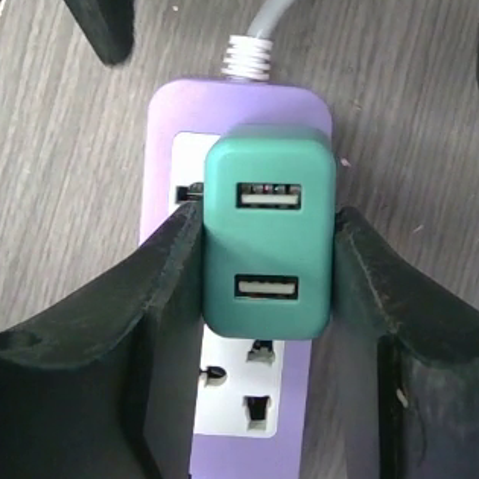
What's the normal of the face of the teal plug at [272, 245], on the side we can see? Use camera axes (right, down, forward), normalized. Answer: (-0.05, 0.20, -0.98)
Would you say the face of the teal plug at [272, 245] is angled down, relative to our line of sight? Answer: yes
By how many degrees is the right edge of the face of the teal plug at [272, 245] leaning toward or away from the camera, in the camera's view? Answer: 0 deg
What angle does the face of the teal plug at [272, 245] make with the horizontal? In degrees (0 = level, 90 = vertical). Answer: 4 deg
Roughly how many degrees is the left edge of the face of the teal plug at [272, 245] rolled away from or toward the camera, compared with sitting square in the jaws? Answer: toward by 1 deg
